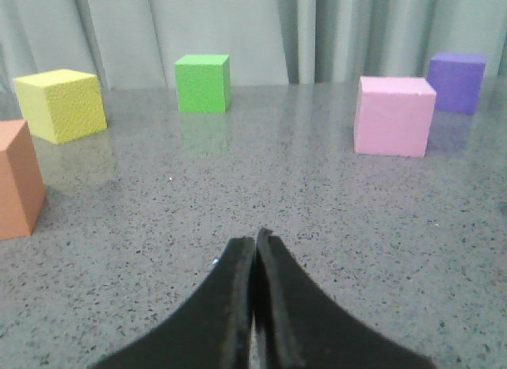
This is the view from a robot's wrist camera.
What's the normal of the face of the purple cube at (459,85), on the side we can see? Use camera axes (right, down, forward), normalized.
(-0.51, 0.42, -0.75)
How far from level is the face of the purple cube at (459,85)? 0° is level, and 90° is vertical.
90 degrees.
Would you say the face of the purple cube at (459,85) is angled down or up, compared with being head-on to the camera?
Down.
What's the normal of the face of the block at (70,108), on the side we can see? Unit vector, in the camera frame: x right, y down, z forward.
(0.81, 0.27, -0.53)
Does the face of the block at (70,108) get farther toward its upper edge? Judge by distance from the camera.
No.
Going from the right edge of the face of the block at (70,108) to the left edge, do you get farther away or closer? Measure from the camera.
Closer.
